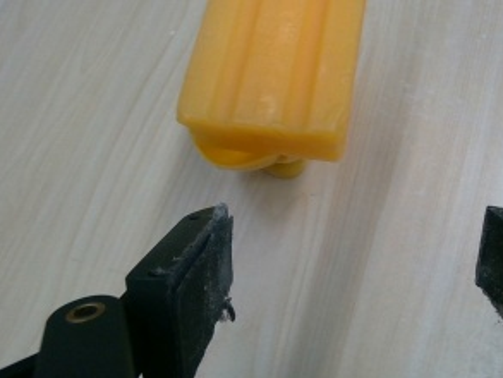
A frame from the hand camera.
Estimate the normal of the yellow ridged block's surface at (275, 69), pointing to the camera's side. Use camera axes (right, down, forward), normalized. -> [-0.23, -0.30, -0.93]
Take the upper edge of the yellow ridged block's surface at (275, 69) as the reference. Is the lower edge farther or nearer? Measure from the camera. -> nearer
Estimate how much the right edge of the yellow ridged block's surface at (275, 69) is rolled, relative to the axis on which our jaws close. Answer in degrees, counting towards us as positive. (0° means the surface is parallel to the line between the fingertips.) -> 3
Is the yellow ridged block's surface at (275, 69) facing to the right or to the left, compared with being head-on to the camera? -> left
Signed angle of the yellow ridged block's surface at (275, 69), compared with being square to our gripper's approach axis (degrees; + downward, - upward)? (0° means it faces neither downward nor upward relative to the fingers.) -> -33
